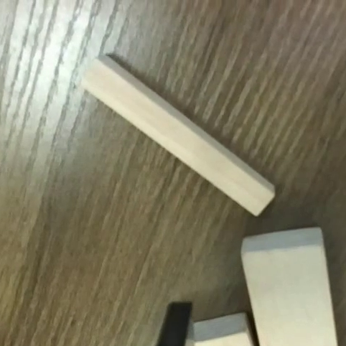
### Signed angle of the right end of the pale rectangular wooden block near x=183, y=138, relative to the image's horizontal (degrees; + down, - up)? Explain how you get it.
Ends: right x=269, y=203; left x=89, y=68
Result: 37

